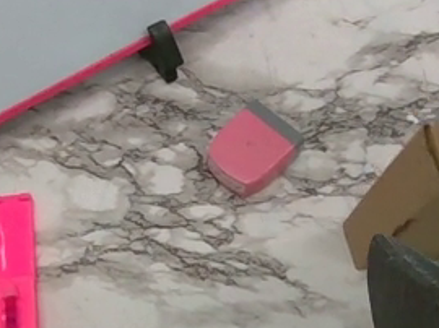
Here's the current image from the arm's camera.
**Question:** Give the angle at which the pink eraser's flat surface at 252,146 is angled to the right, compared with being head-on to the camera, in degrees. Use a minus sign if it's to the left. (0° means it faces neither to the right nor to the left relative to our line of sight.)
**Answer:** 6

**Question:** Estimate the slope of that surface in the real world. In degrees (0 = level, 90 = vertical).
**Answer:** 3 deg

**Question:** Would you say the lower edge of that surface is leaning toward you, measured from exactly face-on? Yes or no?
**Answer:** Yes

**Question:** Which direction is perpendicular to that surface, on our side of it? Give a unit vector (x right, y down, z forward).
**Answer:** (0.05, -0.46, -0.89)

